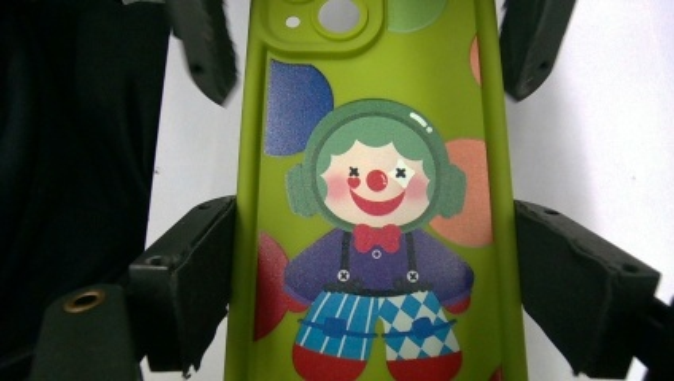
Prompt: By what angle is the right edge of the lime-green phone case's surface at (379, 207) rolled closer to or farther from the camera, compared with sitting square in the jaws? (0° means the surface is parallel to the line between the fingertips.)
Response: Closer by 1 degree.

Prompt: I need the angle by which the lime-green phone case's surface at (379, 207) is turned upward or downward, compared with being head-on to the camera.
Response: Up by 8 degrees.

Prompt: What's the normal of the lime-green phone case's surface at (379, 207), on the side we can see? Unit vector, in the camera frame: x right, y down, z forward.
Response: x=-0.01, y=-0.19, z=-0.98

